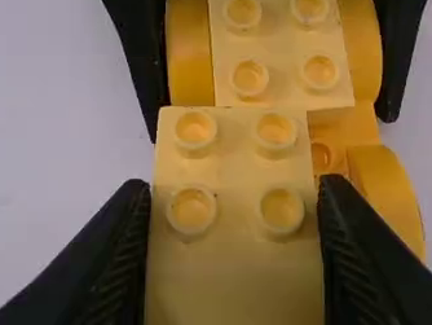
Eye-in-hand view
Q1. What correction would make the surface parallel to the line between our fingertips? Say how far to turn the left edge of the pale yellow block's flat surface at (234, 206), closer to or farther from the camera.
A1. turn it 3° farther from the camera

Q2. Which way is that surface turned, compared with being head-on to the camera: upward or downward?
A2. upward

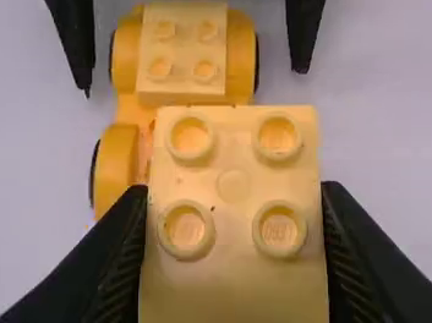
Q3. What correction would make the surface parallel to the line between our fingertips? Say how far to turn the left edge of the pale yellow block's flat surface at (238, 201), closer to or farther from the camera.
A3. turn it 1° farther from the camera

